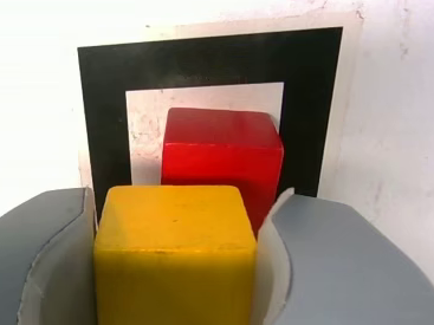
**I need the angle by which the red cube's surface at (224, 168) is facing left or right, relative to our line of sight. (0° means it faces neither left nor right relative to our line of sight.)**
3° right

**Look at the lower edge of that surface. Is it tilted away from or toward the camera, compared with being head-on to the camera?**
Away from the camera

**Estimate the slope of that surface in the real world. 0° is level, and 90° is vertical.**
3°

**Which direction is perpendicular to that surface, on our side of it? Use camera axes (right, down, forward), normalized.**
(0.04, 0.33, -0.94)

